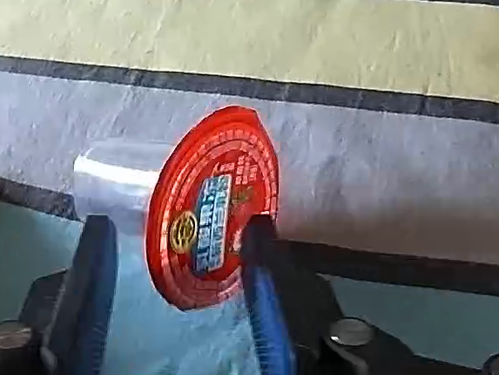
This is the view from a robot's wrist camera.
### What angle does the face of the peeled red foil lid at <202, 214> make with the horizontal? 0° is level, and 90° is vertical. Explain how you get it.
Normal (right, down, forward): (0.73, 0.12, -0.67)
Up: (-0.12, -0.48, -0.87)
Result: 64°

